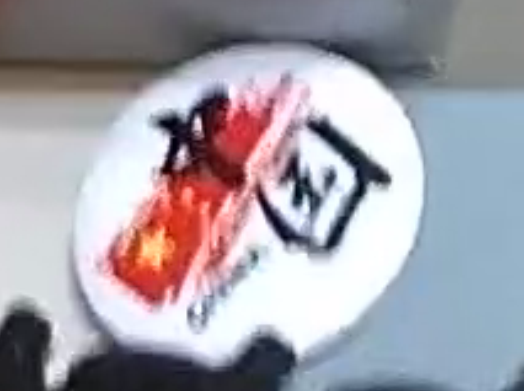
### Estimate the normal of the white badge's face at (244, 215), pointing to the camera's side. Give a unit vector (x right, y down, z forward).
[-0.29, -0.47, -0.83]

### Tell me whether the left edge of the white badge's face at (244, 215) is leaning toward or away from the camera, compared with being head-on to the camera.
Away

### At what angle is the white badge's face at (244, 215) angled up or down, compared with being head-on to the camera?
29 degrees up

